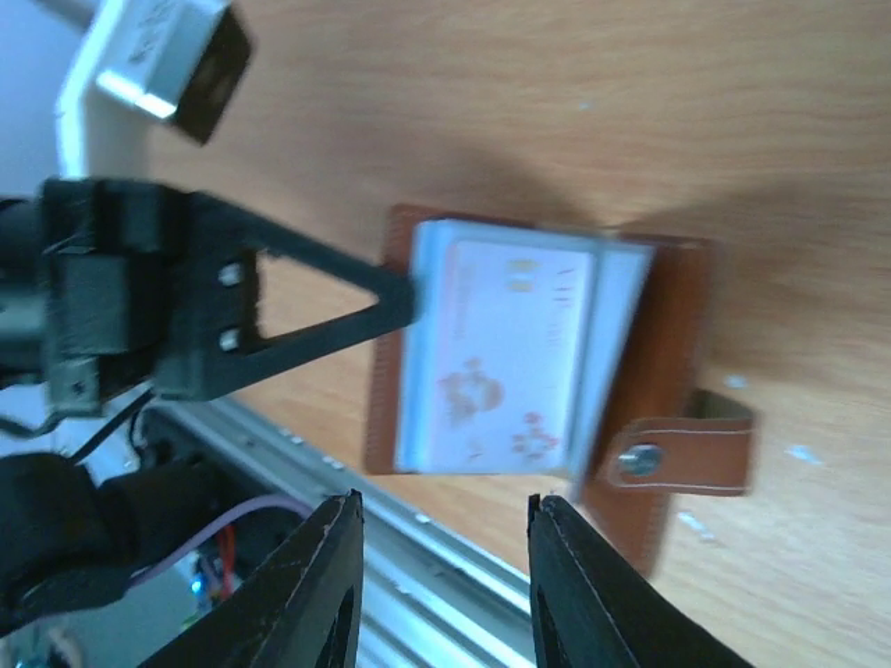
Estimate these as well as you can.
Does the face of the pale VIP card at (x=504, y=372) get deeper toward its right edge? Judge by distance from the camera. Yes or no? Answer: yes
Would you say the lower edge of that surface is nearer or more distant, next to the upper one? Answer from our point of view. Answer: more distant
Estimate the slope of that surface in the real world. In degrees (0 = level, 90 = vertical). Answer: 51°
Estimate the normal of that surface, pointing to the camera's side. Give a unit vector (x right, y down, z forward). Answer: [0.23, 0.20, -0.95]
